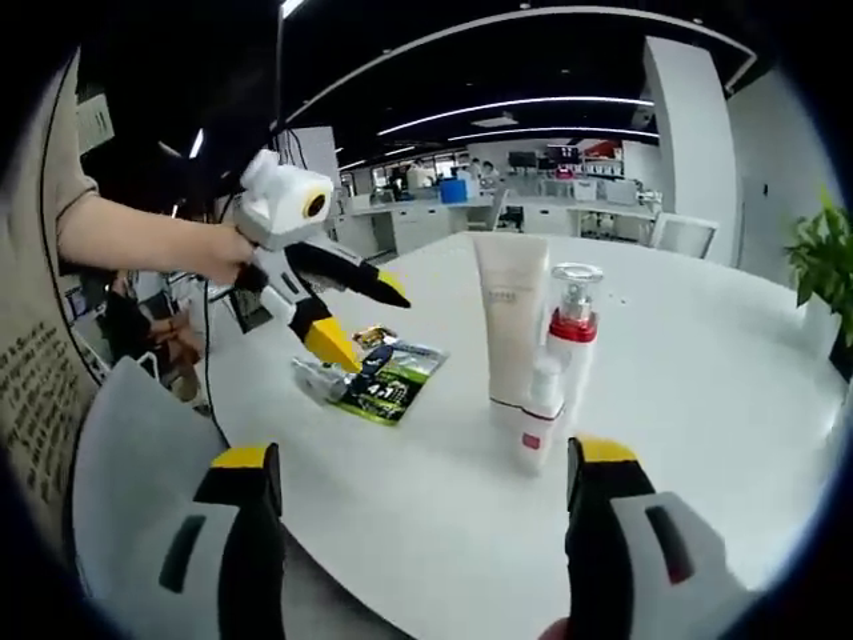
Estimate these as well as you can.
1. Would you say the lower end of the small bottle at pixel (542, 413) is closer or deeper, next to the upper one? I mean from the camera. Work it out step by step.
Ends: lower (528, 471); upper (552, 354)
Axis, upper to lower (right, down, forward): x=0.08, y=0.93, z=0.35
Result: Deeper
